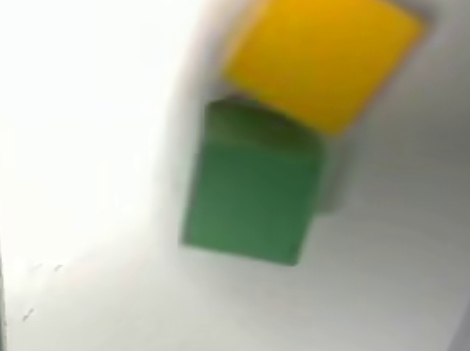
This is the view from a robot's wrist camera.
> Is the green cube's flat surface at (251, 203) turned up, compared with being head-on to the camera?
no
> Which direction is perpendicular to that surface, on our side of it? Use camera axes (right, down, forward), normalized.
(-0.01, 0.38, -0.92)
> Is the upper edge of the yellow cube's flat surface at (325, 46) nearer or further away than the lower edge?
nearer
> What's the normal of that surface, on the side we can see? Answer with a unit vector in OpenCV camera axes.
(-0.01, 0.39, -0.92)
